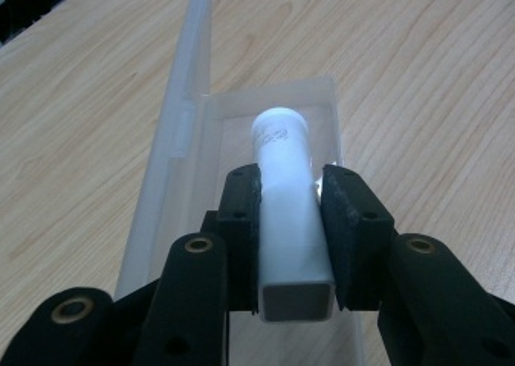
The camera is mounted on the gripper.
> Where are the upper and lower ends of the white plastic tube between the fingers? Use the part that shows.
(283, 107) and (297, 321)
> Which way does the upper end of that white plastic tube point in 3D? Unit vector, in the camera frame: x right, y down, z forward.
[0.02, -0.72, 0.69]
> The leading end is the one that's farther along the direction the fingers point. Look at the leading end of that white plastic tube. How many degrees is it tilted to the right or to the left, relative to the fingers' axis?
1 degree to the right.
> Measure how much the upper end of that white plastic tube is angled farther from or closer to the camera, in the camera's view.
43 degrees farther from the camera.
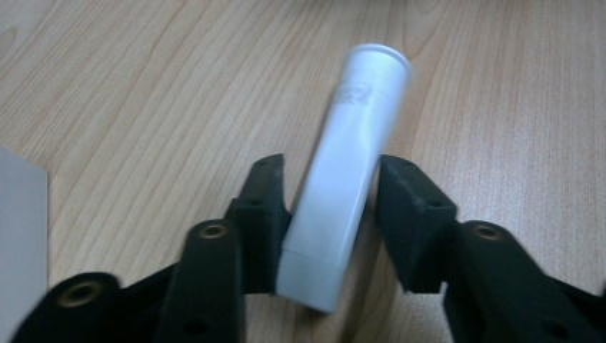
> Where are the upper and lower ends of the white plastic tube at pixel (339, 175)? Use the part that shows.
(382, 45) and (297, 302)
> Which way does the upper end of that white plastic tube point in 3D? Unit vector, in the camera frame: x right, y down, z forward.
[0.33, -0.92, 0.23]
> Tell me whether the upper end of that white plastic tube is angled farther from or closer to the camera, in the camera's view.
Farther from the camera.
